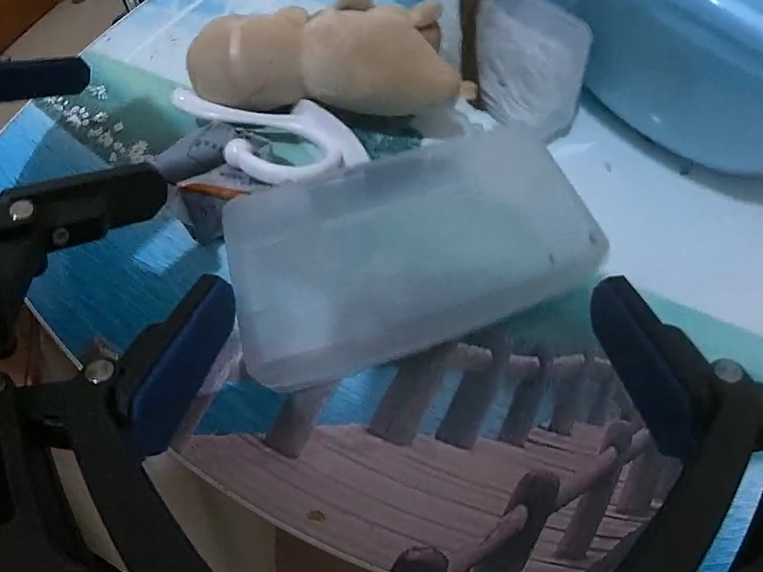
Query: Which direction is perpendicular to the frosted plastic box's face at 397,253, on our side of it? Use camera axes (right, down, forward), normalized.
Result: (-0.05, -0.37, -0.93)
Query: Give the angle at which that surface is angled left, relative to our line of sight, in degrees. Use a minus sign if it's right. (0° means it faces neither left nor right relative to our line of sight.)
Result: 1
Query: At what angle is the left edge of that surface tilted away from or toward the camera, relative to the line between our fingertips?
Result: Toward the camera by 1°
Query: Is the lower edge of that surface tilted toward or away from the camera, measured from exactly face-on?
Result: Toward the camera
